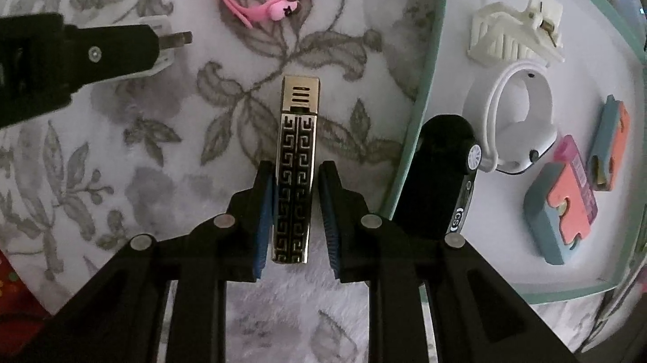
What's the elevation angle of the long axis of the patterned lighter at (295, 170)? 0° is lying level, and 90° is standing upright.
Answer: 5 degrees
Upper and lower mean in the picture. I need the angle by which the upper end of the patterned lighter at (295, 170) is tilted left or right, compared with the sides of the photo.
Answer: right by 5 degrees
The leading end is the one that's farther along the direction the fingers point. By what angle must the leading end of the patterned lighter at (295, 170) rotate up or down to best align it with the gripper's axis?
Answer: turn it down by 70 degrees
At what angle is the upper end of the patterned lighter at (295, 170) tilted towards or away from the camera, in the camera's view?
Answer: towards the camera by 11 degrees
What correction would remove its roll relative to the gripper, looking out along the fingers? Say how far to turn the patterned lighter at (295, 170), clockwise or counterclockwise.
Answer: turn it counterclockwise by 5 degrees
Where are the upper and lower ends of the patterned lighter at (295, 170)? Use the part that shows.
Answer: (304, 76) and (286, 263)
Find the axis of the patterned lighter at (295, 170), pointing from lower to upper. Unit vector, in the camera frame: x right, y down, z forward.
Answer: x=0.10, y=-0.98, z=-0.20
